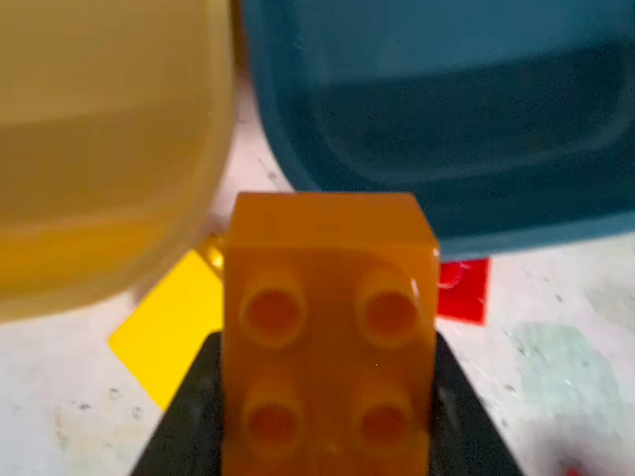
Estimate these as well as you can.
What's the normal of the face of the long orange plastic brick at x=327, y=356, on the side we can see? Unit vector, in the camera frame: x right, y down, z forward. [-0.01, 0.38, -0.93]
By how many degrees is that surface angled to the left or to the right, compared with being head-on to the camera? 0 degrees
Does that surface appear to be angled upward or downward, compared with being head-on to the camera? down
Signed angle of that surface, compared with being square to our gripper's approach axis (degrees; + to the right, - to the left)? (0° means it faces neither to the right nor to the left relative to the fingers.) -1
